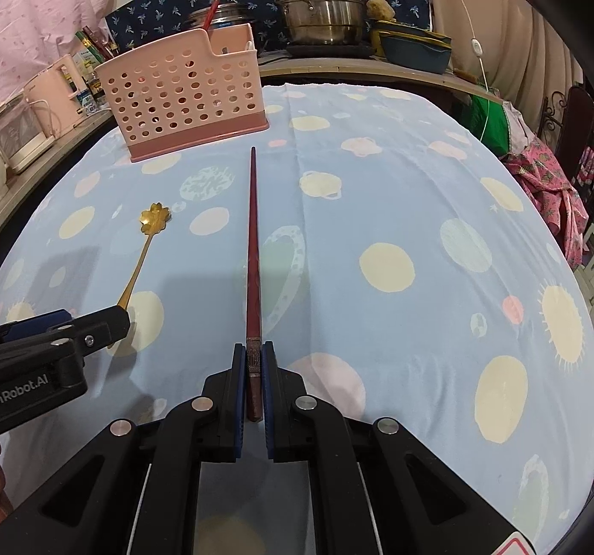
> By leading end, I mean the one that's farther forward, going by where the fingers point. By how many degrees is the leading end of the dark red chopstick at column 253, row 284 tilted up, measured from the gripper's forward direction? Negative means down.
40
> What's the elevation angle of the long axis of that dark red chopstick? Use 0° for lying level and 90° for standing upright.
0 degrees.
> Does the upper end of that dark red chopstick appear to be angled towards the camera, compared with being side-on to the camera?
No.
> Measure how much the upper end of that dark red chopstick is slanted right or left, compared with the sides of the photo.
0 degrees.
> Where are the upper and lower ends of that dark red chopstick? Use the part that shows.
column 253, row 147 and column 254, row 421
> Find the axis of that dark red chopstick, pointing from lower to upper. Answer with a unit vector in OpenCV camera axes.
[-0.10, -0.80, 0.59]
